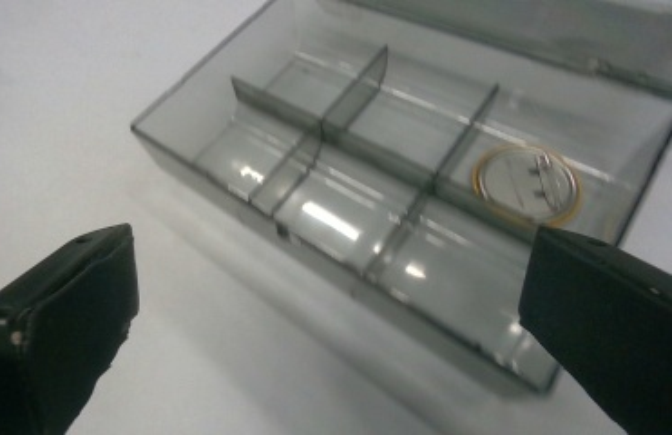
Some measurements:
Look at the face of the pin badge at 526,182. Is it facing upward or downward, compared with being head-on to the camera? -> Up.
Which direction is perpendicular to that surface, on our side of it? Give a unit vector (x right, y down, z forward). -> [-0.13, -0.46, -0.88]
